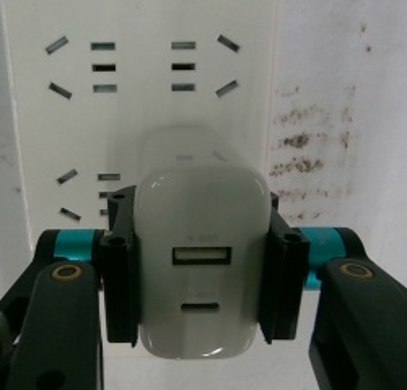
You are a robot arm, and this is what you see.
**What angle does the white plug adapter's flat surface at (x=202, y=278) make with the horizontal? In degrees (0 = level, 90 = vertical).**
2 degrees

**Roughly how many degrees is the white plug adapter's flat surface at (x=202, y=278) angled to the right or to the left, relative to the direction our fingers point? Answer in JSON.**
{"direction": "none", "degrees": 0}

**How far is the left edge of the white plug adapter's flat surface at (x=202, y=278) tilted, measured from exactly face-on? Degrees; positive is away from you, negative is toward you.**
-9

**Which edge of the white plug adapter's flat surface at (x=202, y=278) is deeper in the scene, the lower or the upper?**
lower

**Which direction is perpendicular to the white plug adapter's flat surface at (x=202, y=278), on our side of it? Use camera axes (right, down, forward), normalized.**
[0.15, 0.27, -0.95]

